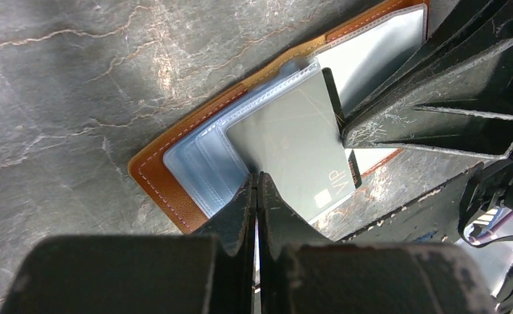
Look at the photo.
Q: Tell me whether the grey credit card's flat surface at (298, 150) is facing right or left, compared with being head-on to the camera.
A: Right
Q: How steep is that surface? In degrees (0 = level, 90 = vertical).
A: 7°
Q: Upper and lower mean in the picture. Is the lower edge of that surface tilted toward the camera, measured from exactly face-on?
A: No
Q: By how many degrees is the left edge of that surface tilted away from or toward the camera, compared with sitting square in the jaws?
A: Toward by 25°
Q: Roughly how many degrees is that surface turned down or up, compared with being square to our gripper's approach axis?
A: Up by 23°
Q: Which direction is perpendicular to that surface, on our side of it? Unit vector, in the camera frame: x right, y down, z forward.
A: (0.42, 0.44, -0.80)
